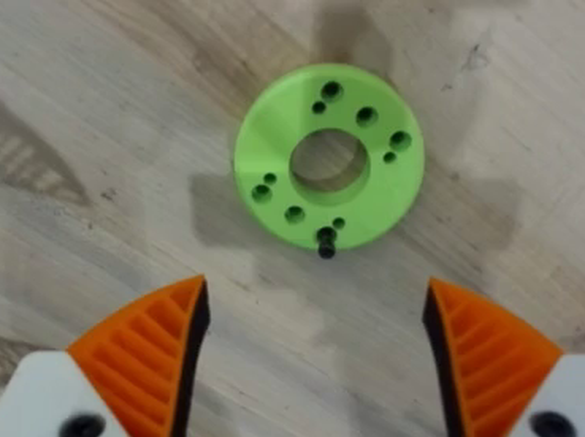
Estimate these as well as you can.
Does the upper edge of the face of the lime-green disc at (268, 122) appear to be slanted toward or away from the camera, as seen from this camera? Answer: Toward
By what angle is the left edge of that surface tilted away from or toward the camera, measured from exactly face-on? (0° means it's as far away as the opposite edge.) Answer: 3° away
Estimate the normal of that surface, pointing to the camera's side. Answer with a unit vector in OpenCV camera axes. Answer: (-0.01, 0.40, -0.92)
